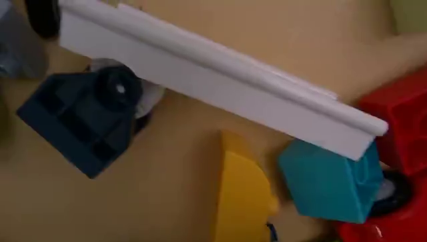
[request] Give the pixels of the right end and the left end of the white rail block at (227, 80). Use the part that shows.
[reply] (378, 145) and (58, 9)
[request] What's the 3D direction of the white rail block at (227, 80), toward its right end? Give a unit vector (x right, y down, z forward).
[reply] [0.93, 0.36, 0.07]
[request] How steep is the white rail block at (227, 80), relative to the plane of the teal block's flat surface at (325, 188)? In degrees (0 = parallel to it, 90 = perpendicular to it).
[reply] 31 degrees
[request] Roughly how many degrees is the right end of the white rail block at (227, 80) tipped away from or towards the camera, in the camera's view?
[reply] away by 5 degrees
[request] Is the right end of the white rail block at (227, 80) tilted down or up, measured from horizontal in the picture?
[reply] down
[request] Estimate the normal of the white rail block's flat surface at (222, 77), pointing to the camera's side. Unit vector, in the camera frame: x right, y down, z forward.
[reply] [-0.08, 0.37, -0.92]
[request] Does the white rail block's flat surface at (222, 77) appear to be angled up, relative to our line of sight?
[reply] no
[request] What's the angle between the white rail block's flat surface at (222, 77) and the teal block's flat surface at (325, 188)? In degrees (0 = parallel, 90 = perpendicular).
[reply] 36 degrees
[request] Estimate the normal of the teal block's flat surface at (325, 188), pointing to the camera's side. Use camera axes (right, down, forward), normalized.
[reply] [-0.65, 0.38, -0.66]
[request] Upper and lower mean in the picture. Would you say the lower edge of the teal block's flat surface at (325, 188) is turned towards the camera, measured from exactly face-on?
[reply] no
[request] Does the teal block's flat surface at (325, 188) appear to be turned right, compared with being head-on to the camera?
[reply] no
